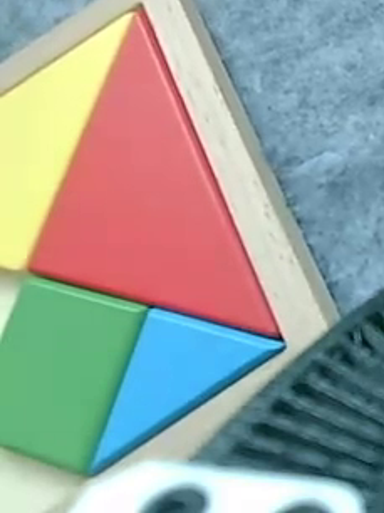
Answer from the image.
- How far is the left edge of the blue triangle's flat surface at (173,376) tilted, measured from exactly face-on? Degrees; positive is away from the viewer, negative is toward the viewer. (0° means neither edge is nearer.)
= 37
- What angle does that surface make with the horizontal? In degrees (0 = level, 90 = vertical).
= 2°.
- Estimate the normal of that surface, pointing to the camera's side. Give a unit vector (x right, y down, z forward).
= [-0.60, -0.16, -0.79]
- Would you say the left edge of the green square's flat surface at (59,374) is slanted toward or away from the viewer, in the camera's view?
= Away.
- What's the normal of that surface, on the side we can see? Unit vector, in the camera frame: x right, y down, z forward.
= [-0.60, -0.17, -0.78]
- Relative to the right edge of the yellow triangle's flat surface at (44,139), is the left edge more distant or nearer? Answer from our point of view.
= More distant.
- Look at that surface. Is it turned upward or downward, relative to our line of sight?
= Up.
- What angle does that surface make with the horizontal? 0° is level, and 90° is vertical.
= 1°.
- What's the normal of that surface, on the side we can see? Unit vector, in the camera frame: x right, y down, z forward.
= [-0.62, -0.20, -0.76]
